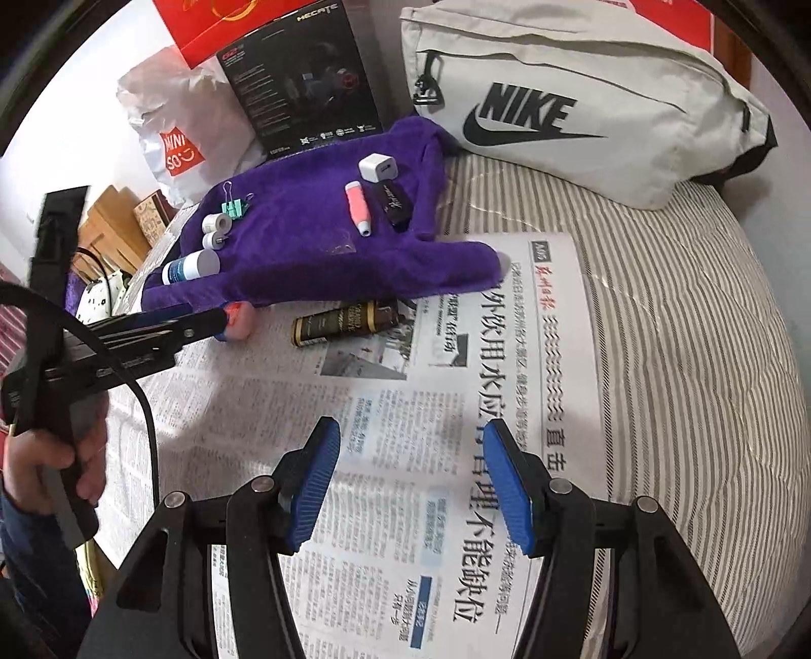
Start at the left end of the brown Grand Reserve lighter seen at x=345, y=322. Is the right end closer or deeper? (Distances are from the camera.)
closer
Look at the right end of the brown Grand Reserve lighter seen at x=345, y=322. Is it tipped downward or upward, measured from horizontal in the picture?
up
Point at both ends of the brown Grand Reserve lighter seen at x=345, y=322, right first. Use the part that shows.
x=400, y=312 and x=290, y=333
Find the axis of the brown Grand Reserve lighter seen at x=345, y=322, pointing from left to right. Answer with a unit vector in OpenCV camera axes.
x=0.98, y=-0.16, z=-0.15
